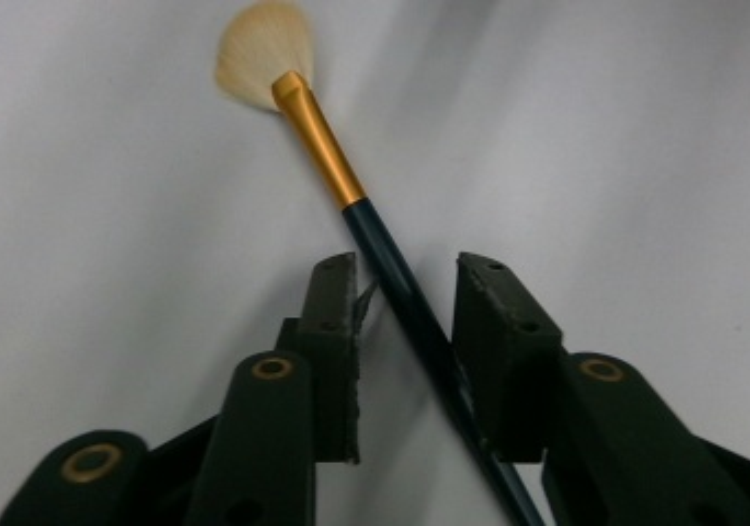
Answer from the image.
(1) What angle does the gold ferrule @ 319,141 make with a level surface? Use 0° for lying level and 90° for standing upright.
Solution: 1 deg.
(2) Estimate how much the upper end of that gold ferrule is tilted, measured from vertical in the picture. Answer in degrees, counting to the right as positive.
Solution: -29
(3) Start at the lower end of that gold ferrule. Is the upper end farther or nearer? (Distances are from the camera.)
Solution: Farther.
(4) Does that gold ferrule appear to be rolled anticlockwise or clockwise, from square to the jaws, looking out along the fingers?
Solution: Anticlockwise.
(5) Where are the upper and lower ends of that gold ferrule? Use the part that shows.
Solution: 282,75 and 353,202
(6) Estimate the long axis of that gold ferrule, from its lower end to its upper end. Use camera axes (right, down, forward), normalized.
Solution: x=-0.49, y=-0.87, z=0.07
